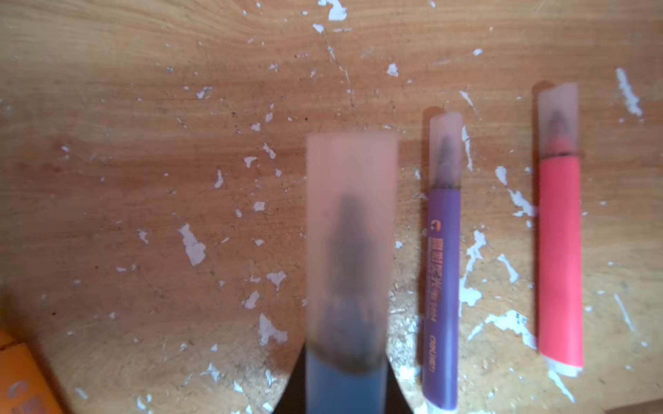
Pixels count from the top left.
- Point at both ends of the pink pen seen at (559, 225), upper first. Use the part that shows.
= (555, 86) and (563, 375)
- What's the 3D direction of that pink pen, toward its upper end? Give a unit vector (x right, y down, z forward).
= [0.06, -1.00, 0.05]
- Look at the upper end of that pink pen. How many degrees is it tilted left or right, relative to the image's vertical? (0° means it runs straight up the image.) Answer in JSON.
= {"direction": "left", "degrees": 1}
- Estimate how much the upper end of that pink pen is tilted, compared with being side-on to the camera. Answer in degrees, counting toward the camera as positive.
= -2
